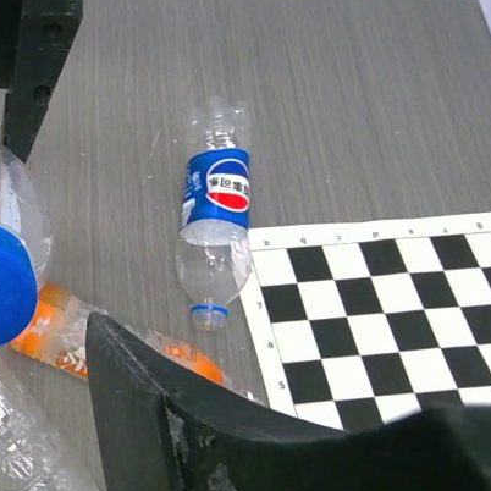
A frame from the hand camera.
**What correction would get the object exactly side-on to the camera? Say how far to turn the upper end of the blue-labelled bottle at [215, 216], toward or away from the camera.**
Turn it 26° toward the camera

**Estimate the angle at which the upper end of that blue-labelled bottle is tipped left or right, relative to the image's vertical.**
3° right

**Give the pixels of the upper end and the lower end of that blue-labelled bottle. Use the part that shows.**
[221, 96] and [209, 330]

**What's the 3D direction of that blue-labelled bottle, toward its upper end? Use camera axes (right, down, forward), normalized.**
(0.02, -0.93, 0.37)

